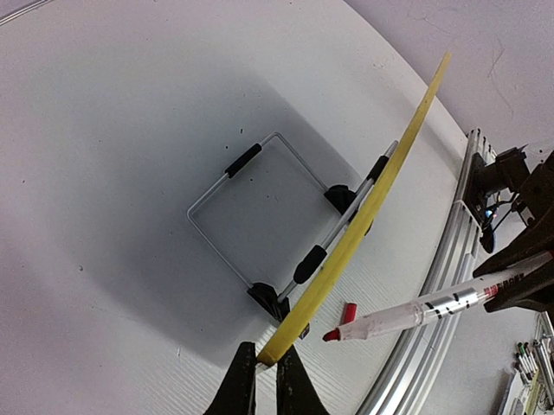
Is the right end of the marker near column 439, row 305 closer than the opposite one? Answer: no
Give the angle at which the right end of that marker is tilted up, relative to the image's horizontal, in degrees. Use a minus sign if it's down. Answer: 20
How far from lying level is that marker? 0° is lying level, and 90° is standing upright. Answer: 21°
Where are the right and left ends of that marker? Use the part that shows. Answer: column 551, row 255 and column 323, row 338
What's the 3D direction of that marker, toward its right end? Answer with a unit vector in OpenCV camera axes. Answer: (0.98, -0.13, 0.12)
